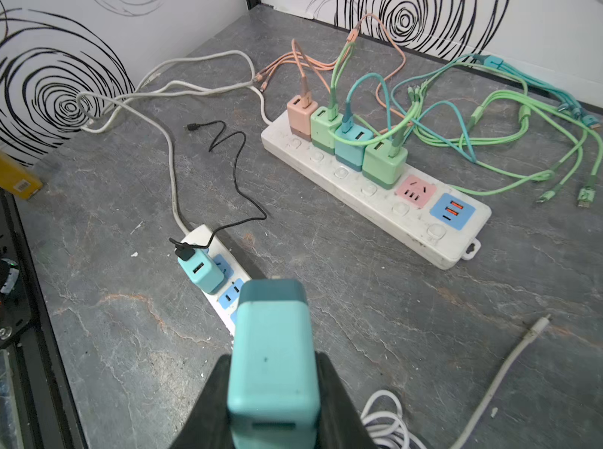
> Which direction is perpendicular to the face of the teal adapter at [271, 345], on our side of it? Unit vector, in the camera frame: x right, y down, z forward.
[0.03, -0.79, -0.61]
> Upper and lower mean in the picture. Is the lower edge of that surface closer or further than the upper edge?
Closer.
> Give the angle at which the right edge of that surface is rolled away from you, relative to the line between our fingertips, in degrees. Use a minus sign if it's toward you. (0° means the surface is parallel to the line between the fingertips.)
-3
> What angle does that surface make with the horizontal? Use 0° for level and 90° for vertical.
25°.
